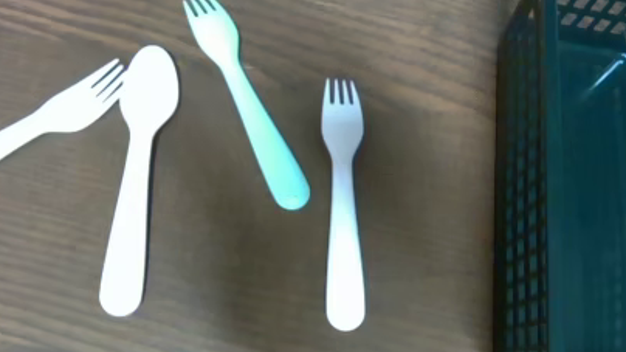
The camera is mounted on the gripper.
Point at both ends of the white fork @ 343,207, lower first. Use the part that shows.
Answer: 345,331 and 342,79
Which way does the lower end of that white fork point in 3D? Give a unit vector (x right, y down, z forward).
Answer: x=0.00, y=0.94, z=-0.35
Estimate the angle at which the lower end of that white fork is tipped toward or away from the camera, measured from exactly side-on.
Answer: 18 deg toward
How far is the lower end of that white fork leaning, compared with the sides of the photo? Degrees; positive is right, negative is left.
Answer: 1
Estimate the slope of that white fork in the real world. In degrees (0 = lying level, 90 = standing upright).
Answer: 1 deg
